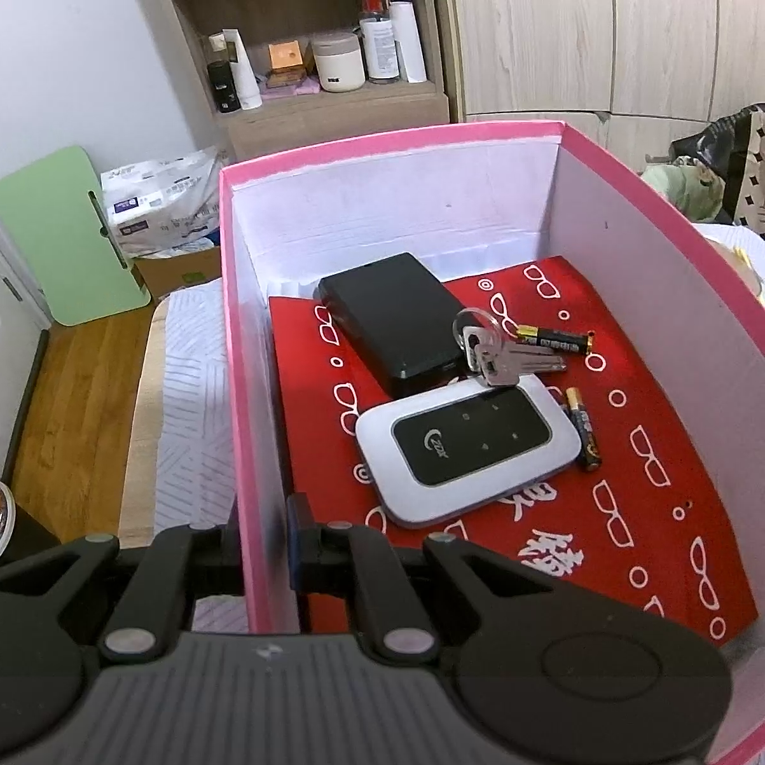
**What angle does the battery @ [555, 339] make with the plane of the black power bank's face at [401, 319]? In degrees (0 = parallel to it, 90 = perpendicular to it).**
8°

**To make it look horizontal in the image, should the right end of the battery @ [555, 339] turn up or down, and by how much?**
turn it 11° up

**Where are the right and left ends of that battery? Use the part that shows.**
[593, 347] and [516, 332]

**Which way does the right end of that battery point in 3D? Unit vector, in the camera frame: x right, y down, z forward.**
[0.92, 0.19, -0.34]

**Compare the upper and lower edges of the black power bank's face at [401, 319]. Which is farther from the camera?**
the upper edge

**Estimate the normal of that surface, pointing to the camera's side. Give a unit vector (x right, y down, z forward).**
[-0.01, -0.62, -0.79]

